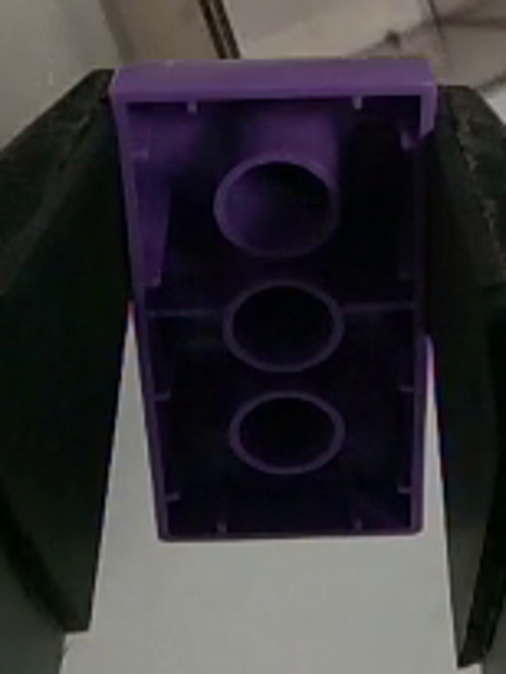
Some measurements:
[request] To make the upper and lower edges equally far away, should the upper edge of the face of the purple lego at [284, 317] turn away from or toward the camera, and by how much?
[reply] turn it 34° away from the camera
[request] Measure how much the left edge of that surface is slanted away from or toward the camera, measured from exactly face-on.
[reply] 1° toward
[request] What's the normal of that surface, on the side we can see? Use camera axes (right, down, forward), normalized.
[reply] [0.00, 0.57, -0.82]
